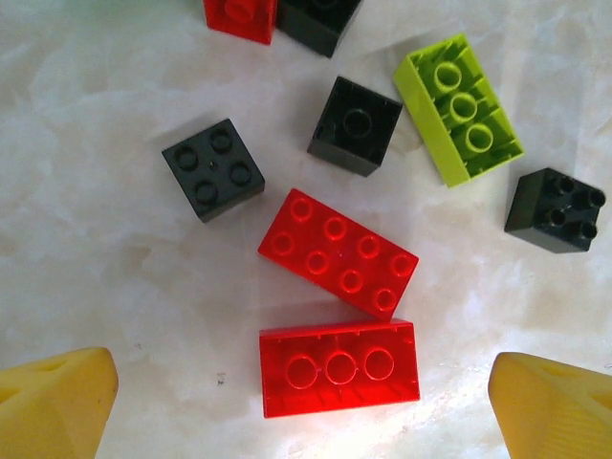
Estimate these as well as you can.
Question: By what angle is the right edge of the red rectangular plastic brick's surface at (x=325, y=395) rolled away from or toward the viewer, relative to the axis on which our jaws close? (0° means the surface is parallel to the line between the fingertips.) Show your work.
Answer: Normal (right, down, forward): x=0.14, y=-0.17, z=-0.98
Line between the fingertips: x=1.00, y=0.01, z=0.01
Result: 8 degrees away

